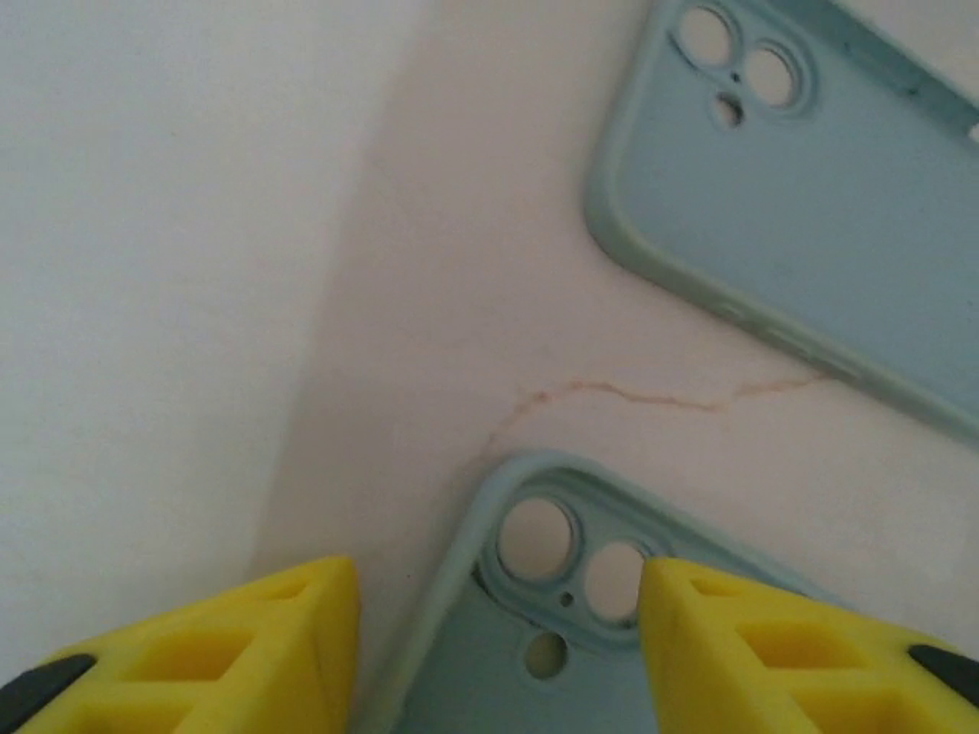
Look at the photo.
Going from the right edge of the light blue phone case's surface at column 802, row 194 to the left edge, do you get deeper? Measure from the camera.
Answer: no
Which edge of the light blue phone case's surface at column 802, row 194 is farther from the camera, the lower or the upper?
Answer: upper
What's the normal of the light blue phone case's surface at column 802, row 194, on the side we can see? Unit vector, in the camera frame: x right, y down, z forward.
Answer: x=0.30, y=-0.11, z=-0.95
